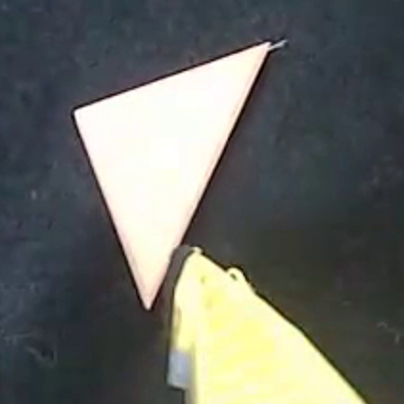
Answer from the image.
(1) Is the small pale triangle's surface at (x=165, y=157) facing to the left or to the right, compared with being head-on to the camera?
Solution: Right.
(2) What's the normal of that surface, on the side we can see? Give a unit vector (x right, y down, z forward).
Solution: [0.19, 0.01, -0.98]
